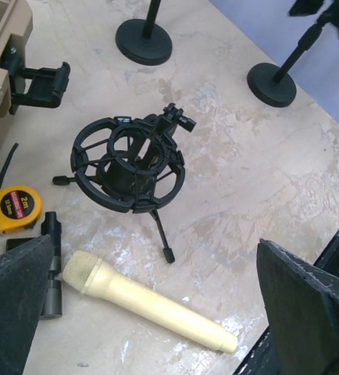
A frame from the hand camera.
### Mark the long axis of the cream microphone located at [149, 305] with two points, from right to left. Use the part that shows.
[236, 348] and [66, 263]

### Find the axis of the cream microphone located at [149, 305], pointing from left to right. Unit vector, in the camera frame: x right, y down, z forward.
(0.85, 0.50, 0.17)

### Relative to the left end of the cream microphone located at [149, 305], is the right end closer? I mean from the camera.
no

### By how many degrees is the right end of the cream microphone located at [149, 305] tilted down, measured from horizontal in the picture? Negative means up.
27

